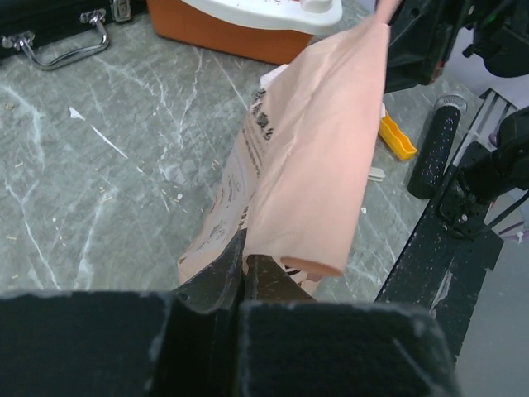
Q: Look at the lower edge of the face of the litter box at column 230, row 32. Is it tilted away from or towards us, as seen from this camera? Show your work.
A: Normal (right, down, forward): (-0.05, 0.96, -0.27)
Result: Away
